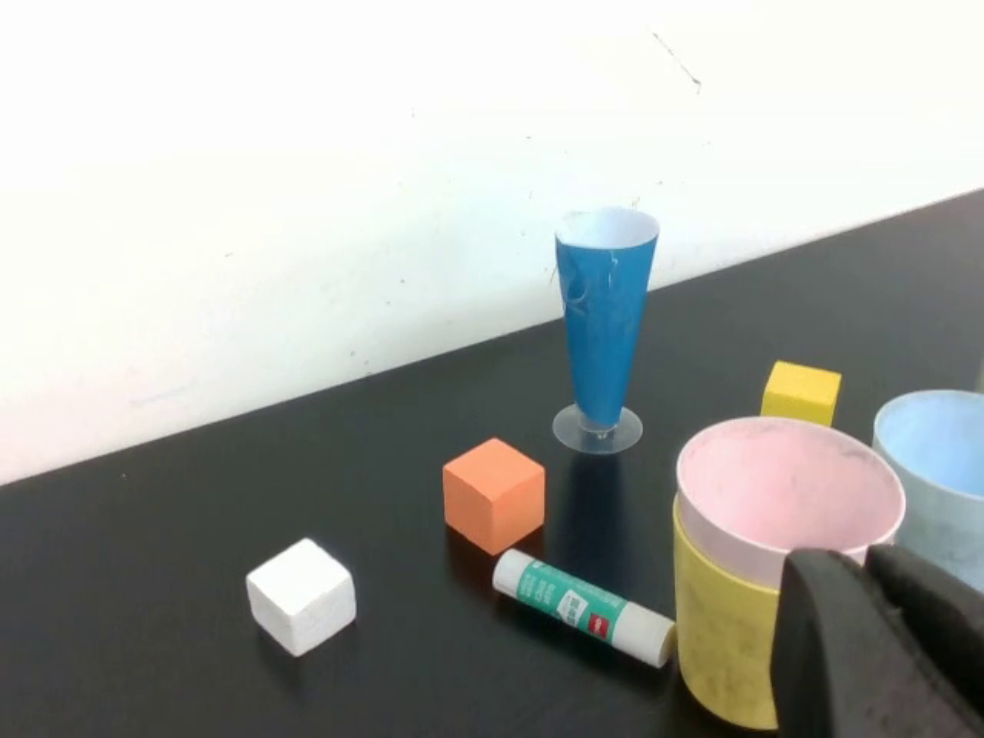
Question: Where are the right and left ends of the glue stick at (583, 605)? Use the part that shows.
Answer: (673, 650) and (497, 563)

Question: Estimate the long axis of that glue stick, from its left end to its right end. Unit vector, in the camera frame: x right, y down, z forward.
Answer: (0.81, 0.30, -0.51)

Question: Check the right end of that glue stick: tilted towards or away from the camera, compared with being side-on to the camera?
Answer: towards

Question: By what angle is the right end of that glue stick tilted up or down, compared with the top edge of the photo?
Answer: down by 26°

